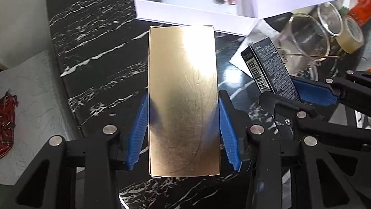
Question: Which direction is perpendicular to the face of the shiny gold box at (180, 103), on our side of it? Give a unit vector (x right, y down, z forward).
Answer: (0.03, 0.02, -1.00)

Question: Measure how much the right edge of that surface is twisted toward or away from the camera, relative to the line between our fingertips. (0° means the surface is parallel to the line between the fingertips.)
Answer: 0°.

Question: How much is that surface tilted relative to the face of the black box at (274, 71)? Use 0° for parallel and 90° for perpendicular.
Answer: 13°.

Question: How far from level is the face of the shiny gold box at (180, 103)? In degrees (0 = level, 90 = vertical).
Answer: 11°.

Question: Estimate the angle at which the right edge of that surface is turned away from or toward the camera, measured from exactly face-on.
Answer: 0°.

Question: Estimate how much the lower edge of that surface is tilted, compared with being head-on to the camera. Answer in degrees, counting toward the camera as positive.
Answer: -1

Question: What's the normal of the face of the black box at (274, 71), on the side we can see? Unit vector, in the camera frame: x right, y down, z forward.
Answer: (0.24, -0.05, -0.97)

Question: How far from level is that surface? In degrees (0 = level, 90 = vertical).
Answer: 11°.

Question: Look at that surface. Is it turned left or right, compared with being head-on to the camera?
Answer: Right.

